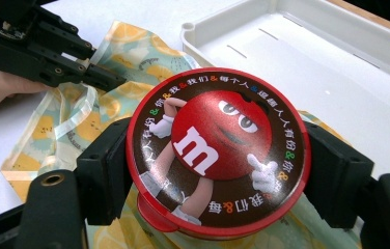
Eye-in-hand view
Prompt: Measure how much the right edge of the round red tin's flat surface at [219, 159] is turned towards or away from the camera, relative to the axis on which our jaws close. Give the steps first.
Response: Normal (right, down, forward): (0.02, -0.49, -0.87)
Line between the fingertips: (1.00, 0.01, 0.02)
Result: 0°

